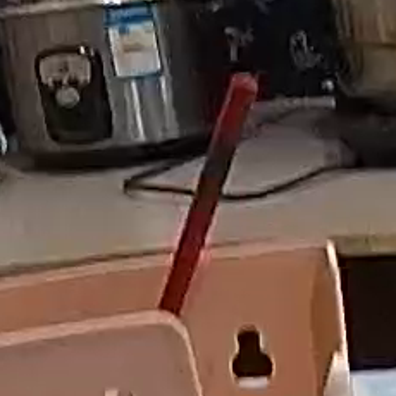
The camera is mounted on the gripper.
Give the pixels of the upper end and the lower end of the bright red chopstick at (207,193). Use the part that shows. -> (246,72) and (168,313)
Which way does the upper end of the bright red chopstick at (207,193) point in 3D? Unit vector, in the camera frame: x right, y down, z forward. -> [0.29, -0.91, -0.29]
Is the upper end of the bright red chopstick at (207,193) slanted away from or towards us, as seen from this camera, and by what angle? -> towards by 16 degrees
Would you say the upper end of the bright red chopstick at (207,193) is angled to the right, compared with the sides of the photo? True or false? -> true
